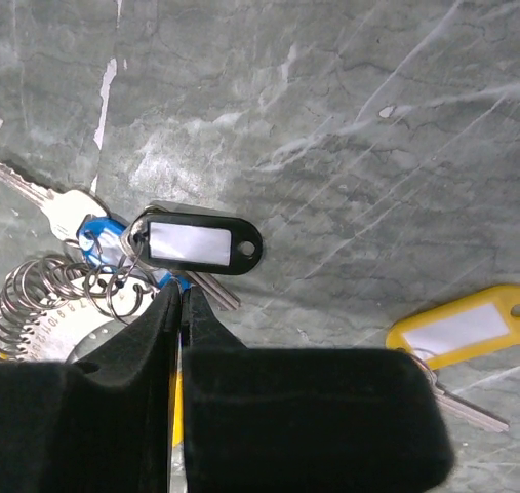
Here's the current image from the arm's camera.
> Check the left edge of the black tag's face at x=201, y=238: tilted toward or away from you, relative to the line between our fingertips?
Away from me
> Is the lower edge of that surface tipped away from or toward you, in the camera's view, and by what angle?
Away from me by 23 deg
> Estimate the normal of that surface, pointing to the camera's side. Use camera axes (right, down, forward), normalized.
(-0.07, 0.40, -0.91)
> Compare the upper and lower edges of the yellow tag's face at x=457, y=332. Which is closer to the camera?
The upper edge
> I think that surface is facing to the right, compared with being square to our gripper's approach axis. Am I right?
Nope
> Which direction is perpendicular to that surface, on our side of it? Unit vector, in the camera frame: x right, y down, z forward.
(-0.16, 0.43, -0.89)
